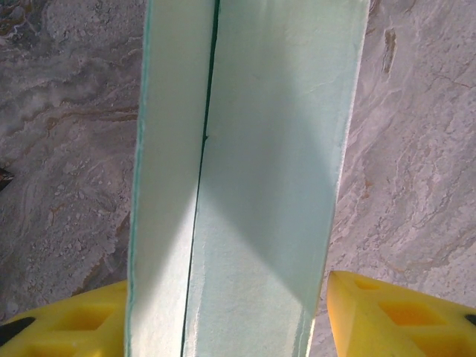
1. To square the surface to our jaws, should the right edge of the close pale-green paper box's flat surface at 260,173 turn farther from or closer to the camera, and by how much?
Turn it 3 degrees closer to the camera
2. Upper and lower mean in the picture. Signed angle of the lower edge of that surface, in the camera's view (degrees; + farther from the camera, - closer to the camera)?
7
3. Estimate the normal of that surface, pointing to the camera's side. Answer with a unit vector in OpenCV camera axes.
(0.02, 0.13, -0.99)
